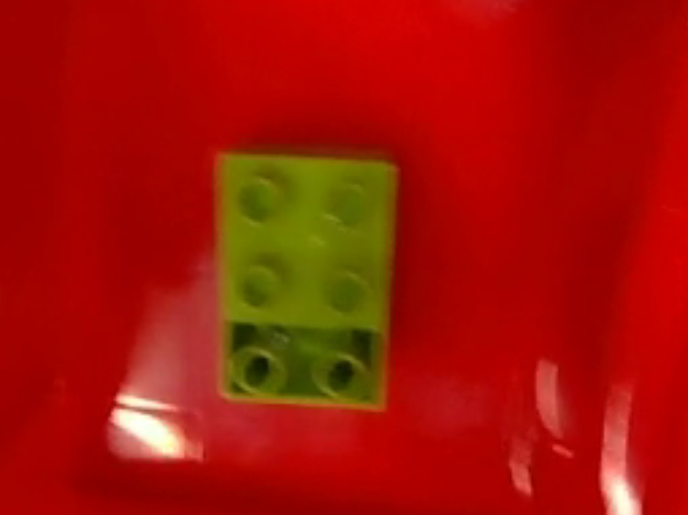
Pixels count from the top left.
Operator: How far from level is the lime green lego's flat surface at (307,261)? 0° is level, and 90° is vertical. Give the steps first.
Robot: Normal (right, down, forward): (-0.06, 0.16, -0.99)
Up: (-0.09, 0.21, -0.97)
Result: 4°.
